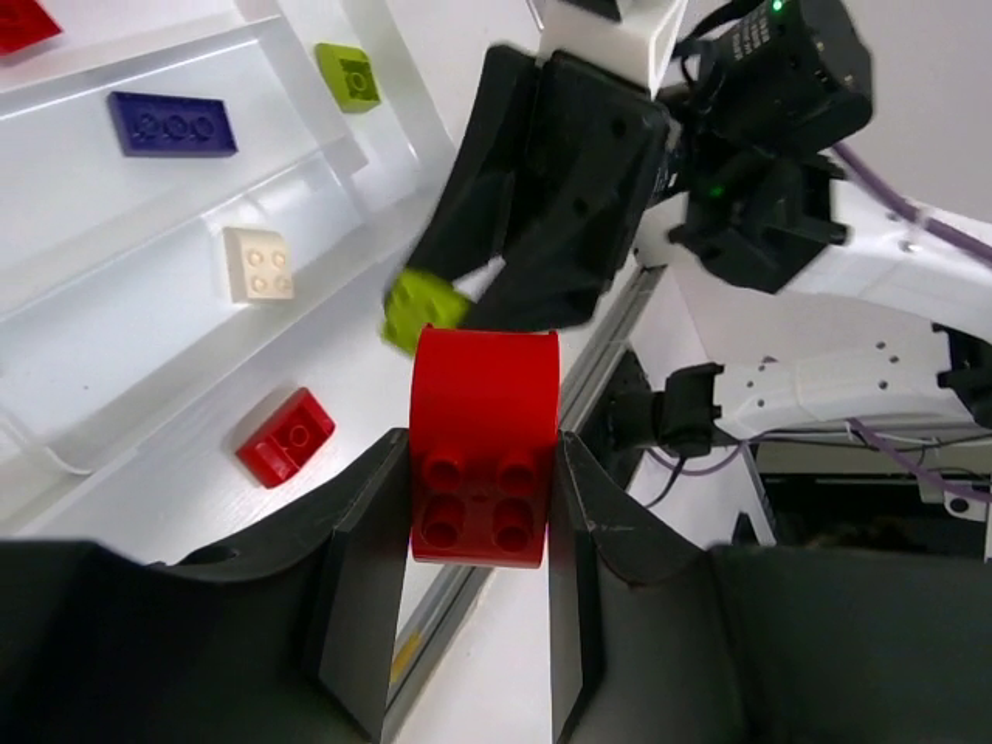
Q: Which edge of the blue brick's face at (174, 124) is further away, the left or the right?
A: Right
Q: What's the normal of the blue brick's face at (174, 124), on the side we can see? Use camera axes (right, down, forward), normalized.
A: (0.75, -0.04, -0.66)
